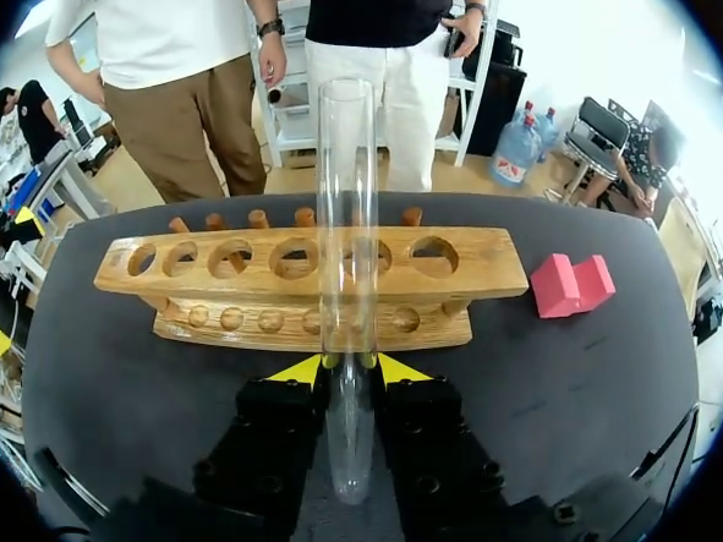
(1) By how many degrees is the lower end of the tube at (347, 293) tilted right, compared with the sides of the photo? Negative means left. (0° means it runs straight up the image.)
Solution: 0
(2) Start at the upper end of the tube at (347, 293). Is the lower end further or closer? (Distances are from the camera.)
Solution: Further
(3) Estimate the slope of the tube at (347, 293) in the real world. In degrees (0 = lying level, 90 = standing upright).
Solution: 35 degrees
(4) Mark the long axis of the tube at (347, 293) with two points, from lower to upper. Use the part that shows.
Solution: (352, 504) and (348, 78)
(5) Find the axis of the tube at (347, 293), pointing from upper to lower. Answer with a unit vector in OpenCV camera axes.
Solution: [0.00, 1.00, 0.08]
